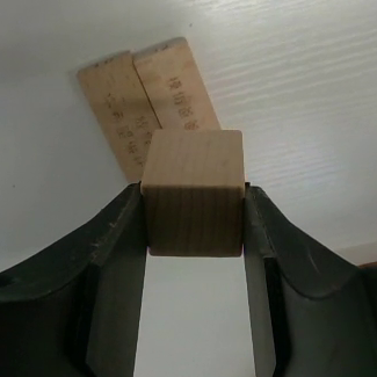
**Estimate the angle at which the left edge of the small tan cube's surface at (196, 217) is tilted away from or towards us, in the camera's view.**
Away by 5 degrees

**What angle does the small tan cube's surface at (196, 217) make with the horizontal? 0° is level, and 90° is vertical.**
10 degrees

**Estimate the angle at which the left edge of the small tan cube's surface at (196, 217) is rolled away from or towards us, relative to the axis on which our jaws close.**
Away by 2 degrees

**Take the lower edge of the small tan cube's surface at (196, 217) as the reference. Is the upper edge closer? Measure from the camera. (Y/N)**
Y

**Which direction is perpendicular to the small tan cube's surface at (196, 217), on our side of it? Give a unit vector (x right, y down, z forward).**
(-0.09, 0.50, -0.86)

